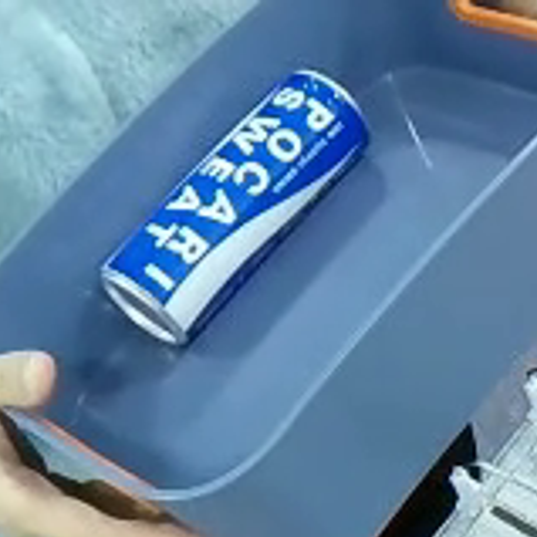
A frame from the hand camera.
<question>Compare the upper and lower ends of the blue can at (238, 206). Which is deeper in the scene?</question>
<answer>upper</answer>
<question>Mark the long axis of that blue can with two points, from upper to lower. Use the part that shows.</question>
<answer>(350, 97) and (131, 319)</answer>
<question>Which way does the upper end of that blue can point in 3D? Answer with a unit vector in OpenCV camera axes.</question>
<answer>(0.64, -0.70, 0.33)</answer>
